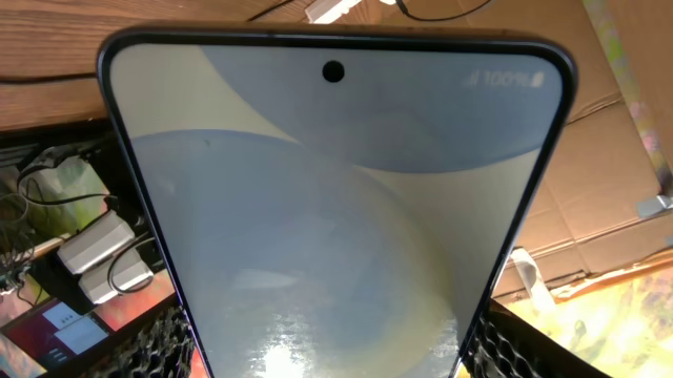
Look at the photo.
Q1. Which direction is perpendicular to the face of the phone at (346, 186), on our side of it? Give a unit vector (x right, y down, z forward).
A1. x=-0.03, y=0.50, z=-0.86

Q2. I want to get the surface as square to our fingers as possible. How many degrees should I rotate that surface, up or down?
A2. Turn it up by 4 degrees

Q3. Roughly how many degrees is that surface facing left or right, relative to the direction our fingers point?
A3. Left by 1 degree

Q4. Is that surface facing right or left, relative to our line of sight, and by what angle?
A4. 0 degrees

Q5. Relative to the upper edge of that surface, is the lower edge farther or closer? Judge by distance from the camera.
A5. Farther

